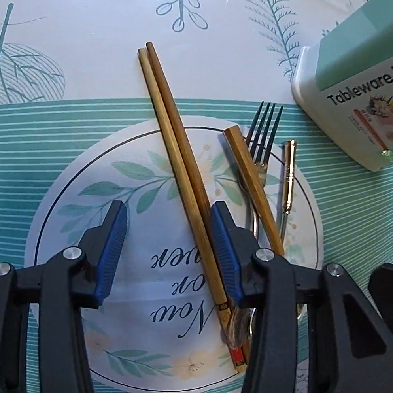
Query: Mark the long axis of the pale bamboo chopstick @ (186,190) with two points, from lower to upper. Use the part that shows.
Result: (229,329) and (140,48)
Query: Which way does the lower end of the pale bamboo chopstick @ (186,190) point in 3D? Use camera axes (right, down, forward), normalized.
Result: [0.30, 0.95, 0.12]
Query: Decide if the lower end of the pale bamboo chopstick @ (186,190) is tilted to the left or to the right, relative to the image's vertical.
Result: To the right.
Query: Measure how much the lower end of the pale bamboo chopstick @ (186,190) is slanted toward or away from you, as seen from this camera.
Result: 7° away from me.
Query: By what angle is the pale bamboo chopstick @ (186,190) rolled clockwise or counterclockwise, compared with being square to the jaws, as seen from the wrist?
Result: 19° counterclockwise.
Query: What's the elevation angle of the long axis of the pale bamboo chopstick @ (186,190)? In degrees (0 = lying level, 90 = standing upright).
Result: 1°.
